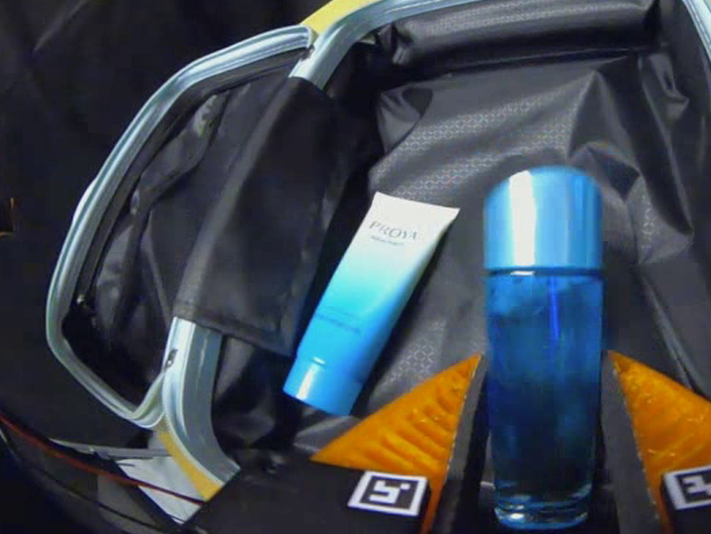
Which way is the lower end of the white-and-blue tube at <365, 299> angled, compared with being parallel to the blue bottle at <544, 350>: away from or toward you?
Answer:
Toward me.
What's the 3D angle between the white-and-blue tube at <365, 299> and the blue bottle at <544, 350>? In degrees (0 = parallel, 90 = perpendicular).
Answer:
32 deg.
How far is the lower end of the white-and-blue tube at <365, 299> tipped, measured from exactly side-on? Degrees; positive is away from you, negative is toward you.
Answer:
-19
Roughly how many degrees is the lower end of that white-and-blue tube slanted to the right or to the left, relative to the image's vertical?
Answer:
To the left by 27 deg.
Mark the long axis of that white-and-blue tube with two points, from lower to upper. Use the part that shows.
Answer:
<314, 408> and <423, 192>
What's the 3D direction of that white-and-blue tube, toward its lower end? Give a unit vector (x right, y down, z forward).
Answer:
[-0.43, 0.83, -0.36]
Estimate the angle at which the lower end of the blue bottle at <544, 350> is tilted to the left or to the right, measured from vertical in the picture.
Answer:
0 deg.
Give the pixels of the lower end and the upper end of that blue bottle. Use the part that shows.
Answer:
<542, 531> and <545, 166>
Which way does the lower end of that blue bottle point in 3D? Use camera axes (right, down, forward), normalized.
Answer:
[-0.06, 1.00, 0.01]
